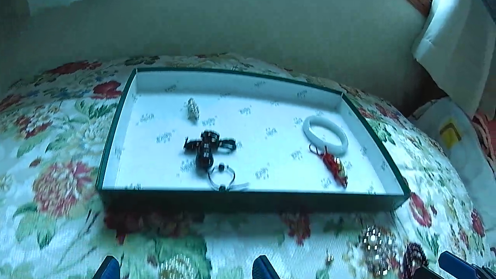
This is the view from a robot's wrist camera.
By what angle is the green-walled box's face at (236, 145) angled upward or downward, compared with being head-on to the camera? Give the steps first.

Normal (right, down, forward): [0.24, -0.75, -0.62]
Result: 48 degrees up

